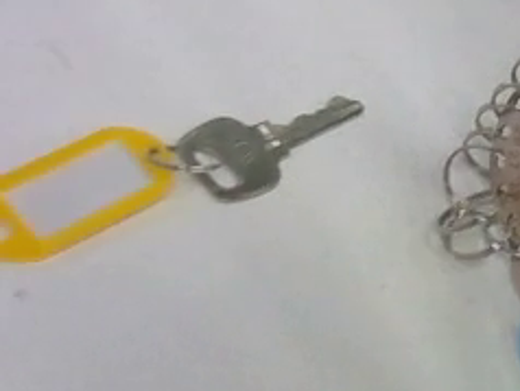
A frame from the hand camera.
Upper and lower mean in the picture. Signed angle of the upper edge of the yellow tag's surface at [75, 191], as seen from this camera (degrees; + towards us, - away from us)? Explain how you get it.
Normal (right, down, forward): (0.01, -0.50, -0.86)
Result: -30
